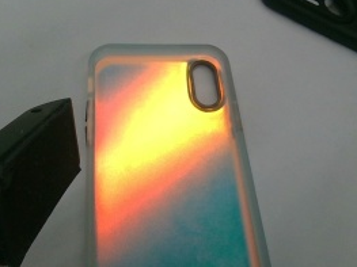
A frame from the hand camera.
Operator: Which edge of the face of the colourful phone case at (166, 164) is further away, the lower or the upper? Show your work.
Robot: Normal (right, down, forward): x=0.16, y=-0.33, z=-0.93
Result: Upper
